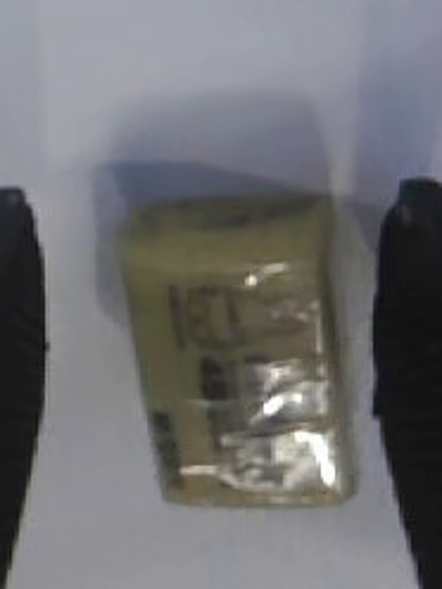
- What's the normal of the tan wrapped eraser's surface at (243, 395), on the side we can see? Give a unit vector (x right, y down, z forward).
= [-0.19, 0.46, -0.87]
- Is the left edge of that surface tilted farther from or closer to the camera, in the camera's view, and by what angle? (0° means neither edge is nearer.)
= 12° farther from the camera
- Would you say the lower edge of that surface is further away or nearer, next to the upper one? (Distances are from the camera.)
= further away
